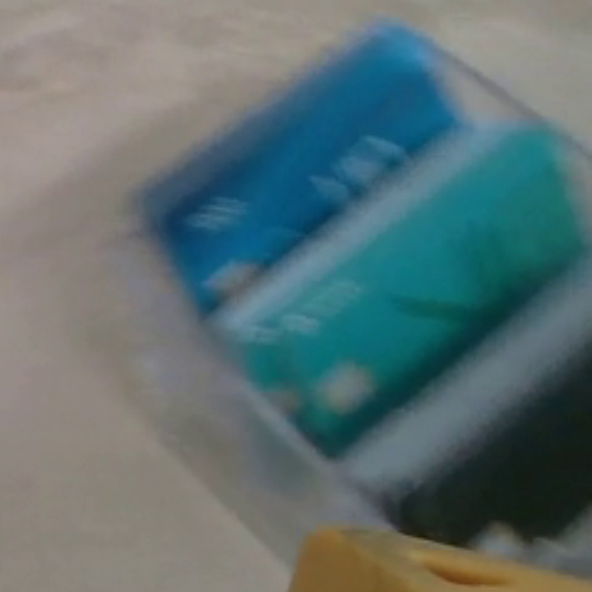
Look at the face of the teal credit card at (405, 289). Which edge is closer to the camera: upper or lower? upper
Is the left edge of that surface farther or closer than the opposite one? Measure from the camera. closer
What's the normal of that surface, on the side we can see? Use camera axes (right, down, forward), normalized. [0.64, 0.18, -0.75]
